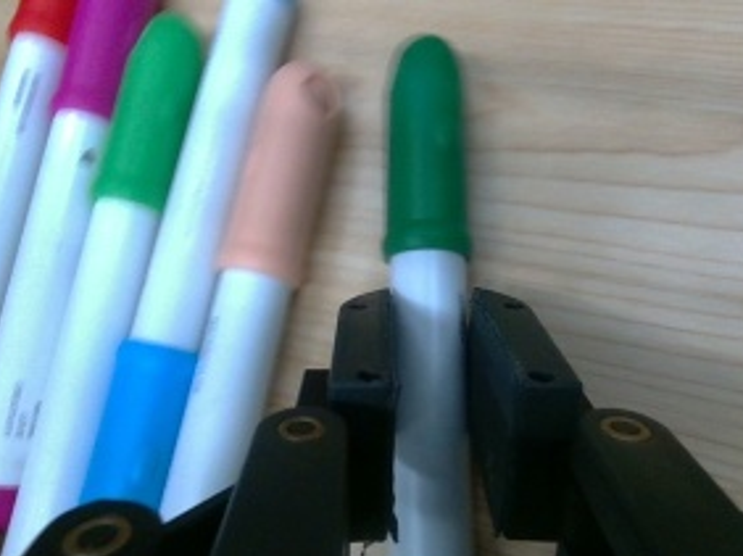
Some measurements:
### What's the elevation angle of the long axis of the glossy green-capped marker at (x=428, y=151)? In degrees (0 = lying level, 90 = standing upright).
2 degrees.

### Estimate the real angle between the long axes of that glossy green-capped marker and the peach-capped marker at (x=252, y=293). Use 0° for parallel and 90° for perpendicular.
13 degrees.

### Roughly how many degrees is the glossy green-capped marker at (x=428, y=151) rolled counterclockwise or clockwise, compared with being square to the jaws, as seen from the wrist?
1 degree clockwise.

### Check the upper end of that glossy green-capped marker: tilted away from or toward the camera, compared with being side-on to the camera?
Away from the camera.

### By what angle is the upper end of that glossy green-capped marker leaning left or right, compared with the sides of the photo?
0 degrees.

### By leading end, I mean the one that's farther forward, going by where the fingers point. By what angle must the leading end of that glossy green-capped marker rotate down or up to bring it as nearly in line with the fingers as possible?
Turn it 59 degrees down.

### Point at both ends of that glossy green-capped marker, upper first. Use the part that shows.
(x=427, y=35) and (x=428, y=257)

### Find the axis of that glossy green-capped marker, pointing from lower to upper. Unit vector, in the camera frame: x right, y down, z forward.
x=0.02, y=-0.96, z=0.28

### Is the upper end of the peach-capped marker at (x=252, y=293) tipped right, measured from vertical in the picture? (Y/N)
Y

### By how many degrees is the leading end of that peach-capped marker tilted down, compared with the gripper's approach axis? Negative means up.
-64

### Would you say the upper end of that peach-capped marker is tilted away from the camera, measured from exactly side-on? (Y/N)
Y

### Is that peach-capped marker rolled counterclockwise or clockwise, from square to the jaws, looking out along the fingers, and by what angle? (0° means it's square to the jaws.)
14 degrees clockwise.

